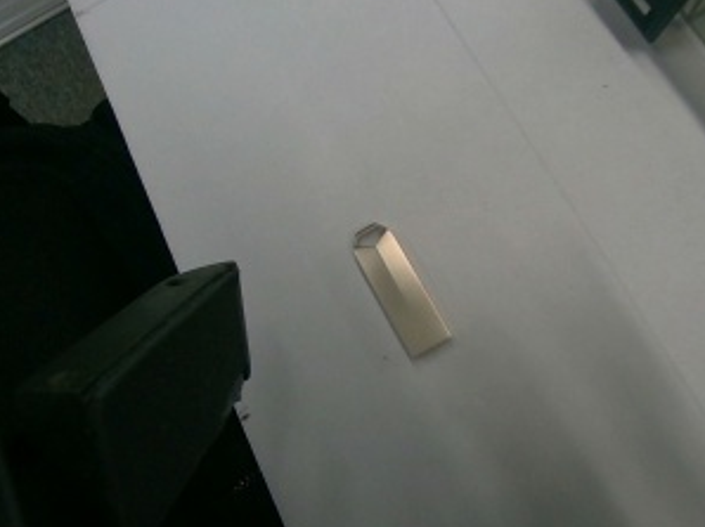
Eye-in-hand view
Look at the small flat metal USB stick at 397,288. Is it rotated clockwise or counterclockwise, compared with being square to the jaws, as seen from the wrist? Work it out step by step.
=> Ends: upper 365,226; lower 430,350
Axis, lower to upper (right, down, forward): [-0.42, -0.86, 0.29]
Fingers: [0.17, -0.31, 0.94]
Result: Counterclockwise.
